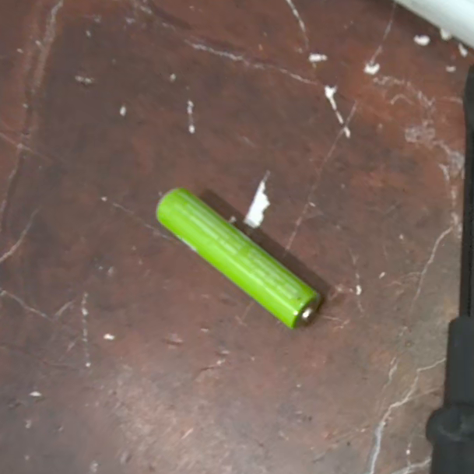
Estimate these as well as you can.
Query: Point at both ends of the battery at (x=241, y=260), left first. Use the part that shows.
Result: (x=163, y=196) and (x=311, y=317)
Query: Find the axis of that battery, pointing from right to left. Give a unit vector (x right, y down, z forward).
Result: x=-0.69, y=-0.55, z=0.46
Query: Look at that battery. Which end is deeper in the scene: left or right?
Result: Left
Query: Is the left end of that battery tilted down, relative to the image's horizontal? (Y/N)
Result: N
